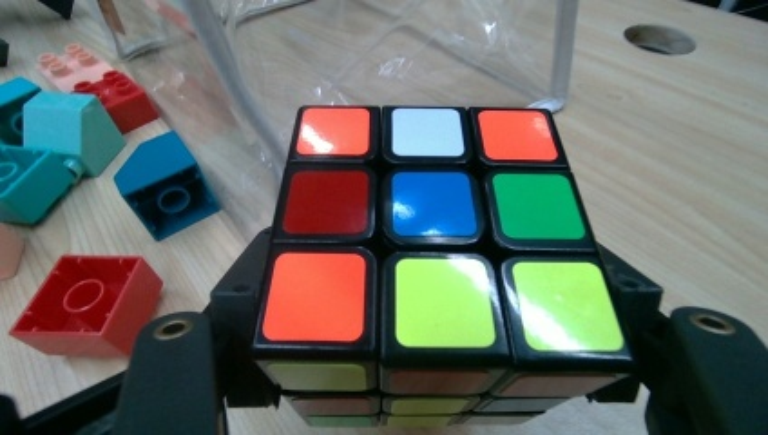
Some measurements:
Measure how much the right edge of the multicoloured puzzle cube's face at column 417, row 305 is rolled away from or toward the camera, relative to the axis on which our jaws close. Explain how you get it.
Normal (right, down, forward): [-0.01, -0.59, -0.81]
Line between the fingertips: [1.00, 0.01, 0.01]
Result: toward by 1°
